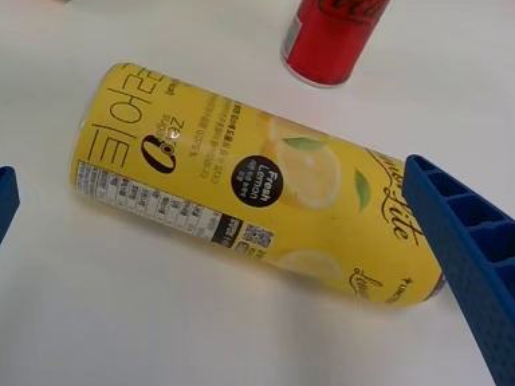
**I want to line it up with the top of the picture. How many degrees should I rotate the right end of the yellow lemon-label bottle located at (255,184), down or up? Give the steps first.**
Ends: right (445,265); left (87,112)
Result: Turn it up by 23°.

